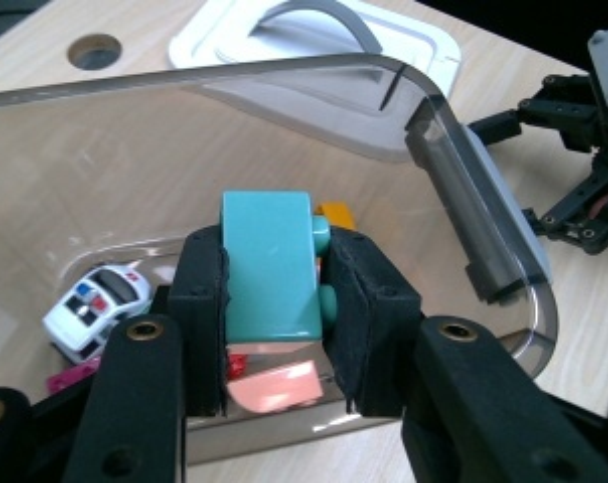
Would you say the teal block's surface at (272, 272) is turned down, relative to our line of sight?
no
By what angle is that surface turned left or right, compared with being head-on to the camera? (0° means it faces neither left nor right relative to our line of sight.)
5° right
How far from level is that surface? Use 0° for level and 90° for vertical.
6°
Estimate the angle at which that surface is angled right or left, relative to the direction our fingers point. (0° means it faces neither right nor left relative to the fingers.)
0°
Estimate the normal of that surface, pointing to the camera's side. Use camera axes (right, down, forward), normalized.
x=0.14, y=-0.37, z=-0.92
